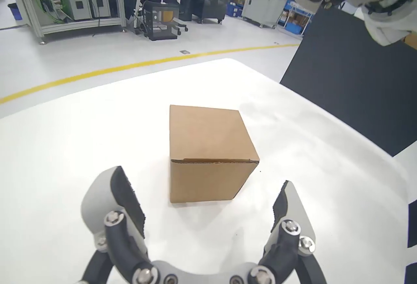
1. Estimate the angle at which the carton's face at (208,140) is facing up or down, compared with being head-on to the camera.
up by 46 degrees
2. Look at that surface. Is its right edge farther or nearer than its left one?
farther
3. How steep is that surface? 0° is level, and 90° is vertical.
1 degree
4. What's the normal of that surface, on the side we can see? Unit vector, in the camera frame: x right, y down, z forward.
[0.19, -0.70, -0.69]
